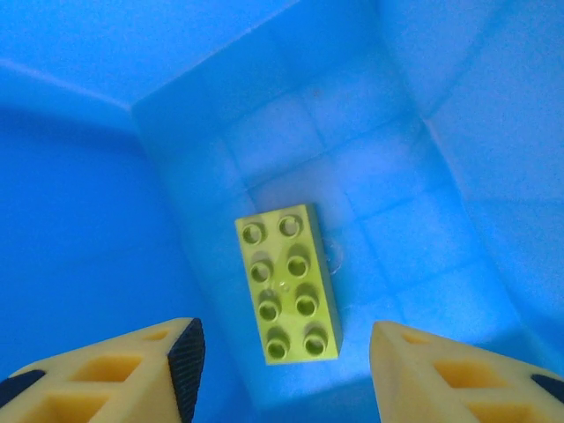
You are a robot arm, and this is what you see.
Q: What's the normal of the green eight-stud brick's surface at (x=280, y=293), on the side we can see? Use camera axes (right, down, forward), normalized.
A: [-0.27, 0.03, -0.96]
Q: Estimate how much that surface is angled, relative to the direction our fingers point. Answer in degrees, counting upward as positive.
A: 25
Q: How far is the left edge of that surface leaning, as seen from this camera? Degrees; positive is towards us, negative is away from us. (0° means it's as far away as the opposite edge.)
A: -17
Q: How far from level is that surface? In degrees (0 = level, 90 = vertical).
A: 2°
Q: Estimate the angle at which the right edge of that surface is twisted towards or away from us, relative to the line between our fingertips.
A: 16° towards us
